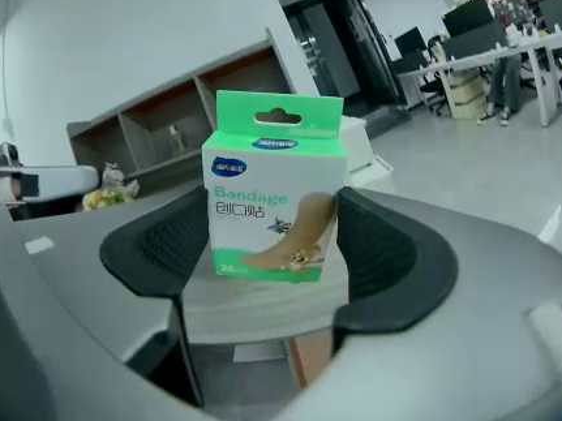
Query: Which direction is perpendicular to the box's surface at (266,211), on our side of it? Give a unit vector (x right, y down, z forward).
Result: x=0.03, y=0.64, z=-0.77
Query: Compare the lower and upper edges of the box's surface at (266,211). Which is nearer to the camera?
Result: The upper edge
